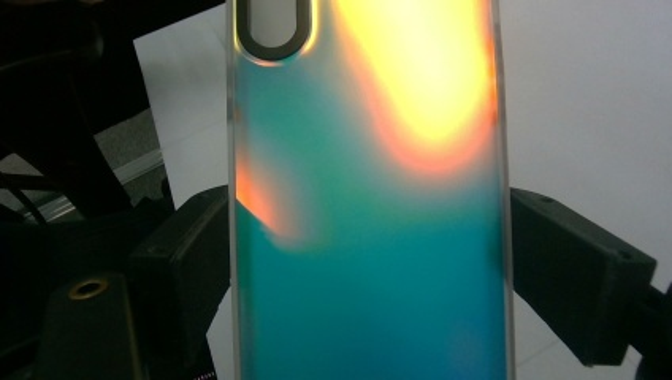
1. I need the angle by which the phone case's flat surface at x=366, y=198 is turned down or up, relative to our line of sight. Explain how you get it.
Normal (right, down, forward): [0.04, 0.01, -1.00]
Result: 2 degrees down
